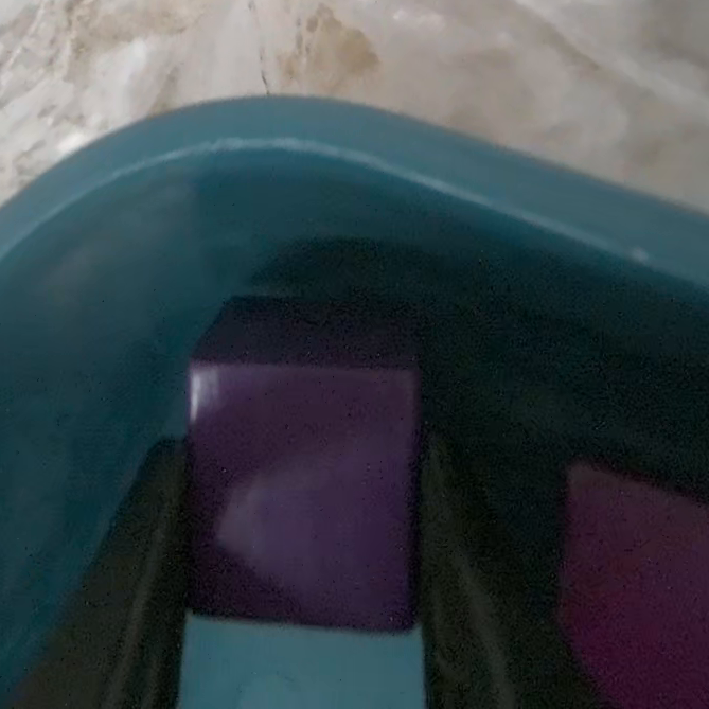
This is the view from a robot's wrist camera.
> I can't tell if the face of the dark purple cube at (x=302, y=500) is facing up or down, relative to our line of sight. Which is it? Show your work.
Normal (right, down, forward): x=0.04, y=0.23, z=-0.97
Result: down
